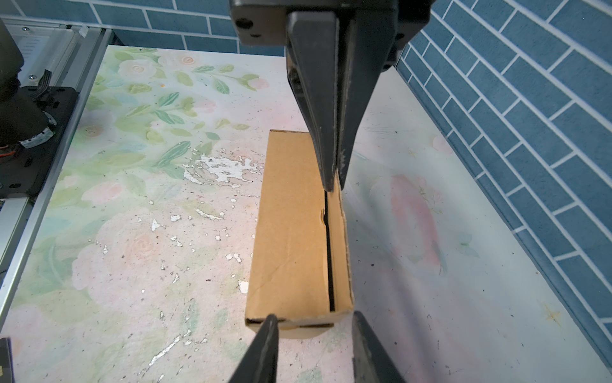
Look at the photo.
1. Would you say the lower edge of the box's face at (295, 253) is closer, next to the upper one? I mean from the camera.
Yes.
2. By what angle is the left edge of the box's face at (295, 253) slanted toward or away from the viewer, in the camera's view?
Toward by 1 deg.
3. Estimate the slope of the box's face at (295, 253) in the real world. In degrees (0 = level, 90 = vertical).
7 deg.
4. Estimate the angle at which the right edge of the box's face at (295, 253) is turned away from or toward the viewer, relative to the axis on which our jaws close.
Away by 4 deg.
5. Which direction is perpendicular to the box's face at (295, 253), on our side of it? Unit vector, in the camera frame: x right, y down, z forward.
x=0.05, y=-0.56, z=-0.82
